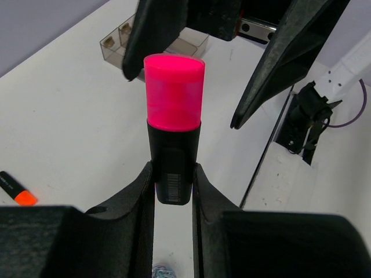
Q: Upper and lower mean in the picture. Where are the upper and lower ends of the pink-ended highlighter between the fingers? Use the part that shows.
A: (175, 54) and (171, 204)
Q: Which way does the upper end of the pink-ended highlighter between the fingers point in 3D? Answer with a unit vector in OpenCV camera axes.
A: [0.05, -0.75, -0.66]
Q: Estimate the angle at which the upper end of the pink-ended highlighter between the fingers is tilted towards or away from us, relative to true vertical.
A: 21 degrees away
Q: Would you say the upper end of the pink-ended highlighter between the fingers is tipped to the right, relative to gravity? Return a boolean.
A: false
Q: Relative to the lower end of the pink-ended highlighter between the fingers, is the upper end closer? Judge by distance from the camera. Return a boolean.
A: true
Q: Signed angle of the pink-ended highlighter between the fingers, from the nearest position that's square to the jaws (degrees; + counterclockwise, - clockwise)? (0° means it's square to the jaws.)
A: -3
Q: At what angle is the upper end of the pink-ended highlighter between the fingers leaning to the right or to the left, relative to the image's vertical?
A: 1 degree right
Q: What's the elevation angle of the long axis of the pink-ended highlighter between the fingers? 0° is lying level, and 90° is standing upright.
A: 68 degrees
